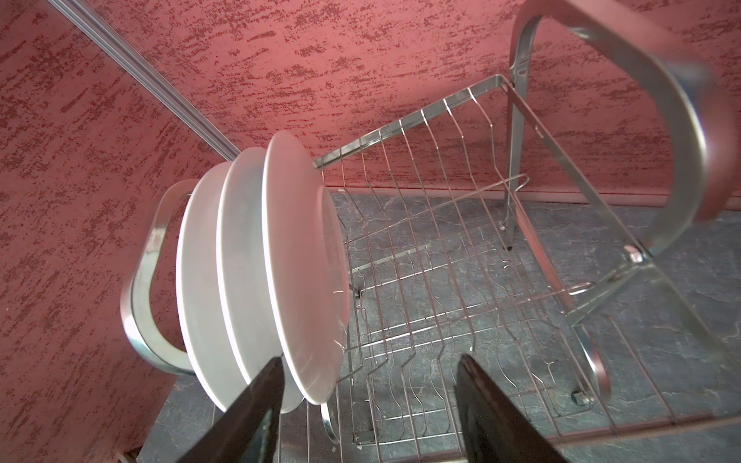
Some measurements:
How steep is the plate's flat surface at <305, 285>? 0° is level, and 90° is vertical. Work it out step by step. Normal (right, down, forward): x=0.97, y=-0.14, z=-0.18
Up: x=-0.37, y=-0.47, z=-0.80
Result: 81°
